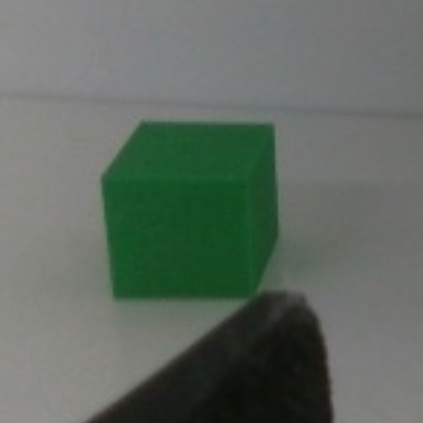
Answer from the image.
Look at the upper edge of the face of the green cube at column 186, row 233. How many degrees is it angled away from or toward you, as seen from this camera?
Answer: toward me by 26°
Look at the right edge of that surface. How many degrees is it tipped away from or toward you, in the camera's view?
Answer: toward me by 13°
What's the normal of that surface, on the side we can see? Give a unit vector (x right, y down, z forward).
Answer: [-0.19, 0.42, -0.89]
